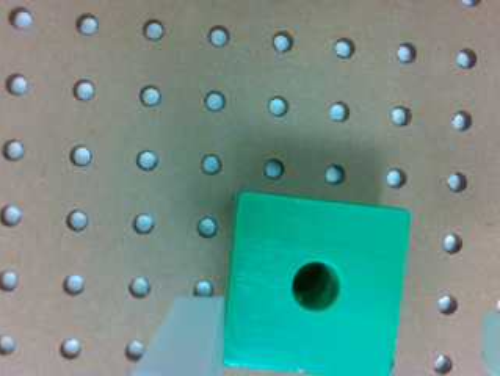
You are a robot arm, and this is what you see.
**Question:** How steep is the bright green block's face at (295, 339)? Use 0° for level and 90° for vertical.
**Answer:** 1°

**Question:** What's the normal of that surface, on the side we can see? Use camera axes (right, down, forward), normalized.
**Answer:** x=0.07, y=0.05, z=-1.00

